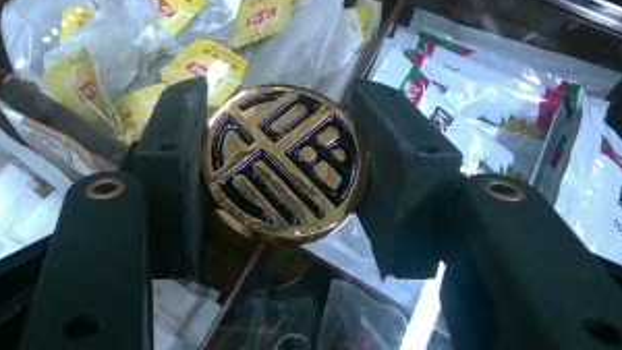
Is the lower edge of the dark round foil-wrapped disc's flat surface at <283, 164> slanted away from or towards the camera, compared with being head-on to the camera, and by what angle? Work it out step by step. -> Normal (right, down, forward): x=0.12, y=-0.44, z=-0.89
Result: 28 deg towards the camera
